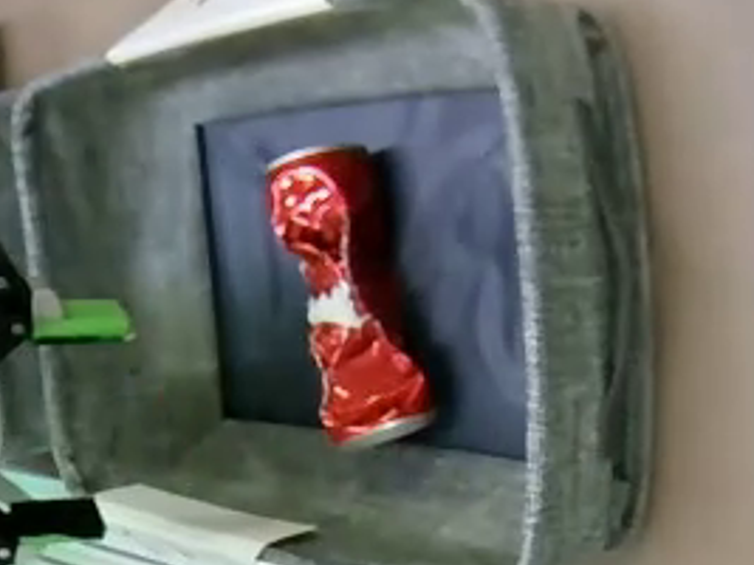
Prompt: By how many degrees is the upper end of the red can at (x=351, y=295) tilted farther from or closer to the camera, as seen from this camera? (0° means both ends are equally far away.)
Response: 0°.

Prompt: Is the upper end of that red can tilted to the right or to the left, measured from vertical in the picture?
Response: Left.

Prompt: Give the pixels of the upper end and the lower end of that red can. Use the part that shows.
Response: (x=315, y=147) and (x=380, y=443)

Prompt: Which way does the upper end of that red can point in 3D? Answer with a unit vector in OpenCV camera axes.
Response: [-0.21, -0.98, 0.01]

